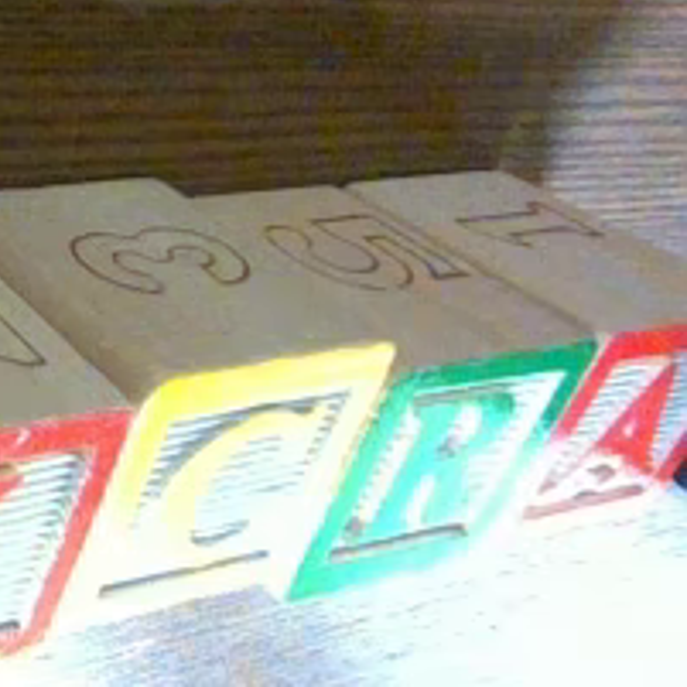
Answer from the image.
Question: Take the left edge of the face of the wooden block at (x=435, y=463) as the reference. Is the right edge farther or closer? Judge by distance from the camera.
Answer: farther

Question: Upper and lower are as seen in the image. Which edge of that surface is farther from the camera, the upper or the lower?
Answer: the lower edge

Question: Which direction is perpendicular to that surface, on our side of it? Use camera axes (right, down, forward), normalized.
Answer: [0.70, 0.55, -0.45]

